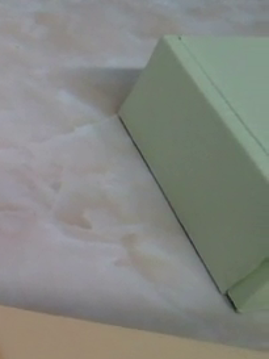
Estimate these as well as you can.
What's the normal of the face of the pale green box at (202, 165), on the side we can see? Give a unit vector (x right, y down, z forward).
(-0.83, 0.02, -0.55)
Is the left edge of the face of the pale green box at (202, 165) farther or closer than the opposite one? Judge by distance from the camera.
Farther
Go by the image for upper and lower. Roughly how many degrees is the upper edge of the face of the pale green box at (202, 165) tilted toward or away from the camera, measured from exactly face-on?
0°
